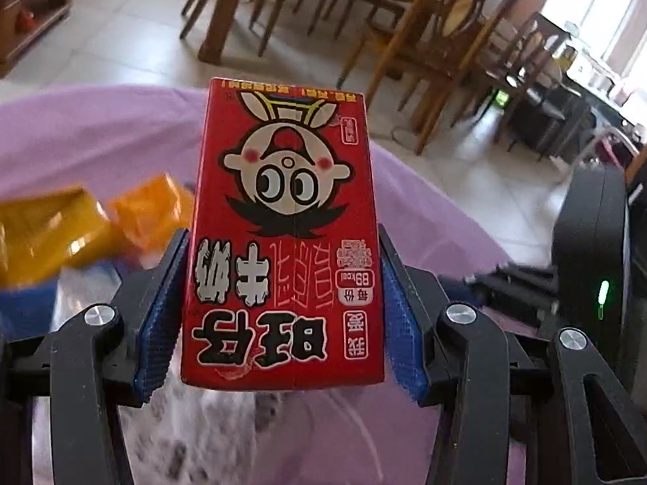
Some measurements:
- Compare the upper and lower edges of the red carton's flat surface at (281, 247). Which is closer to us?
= lower
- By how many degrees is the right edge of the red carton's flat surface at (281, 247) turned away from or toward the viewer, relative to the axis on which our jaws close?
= away by 5°
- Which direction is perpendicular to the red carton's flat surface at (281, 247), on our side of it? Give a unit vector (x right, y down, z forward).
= x=0.21, y=-0.30, z=-0.93
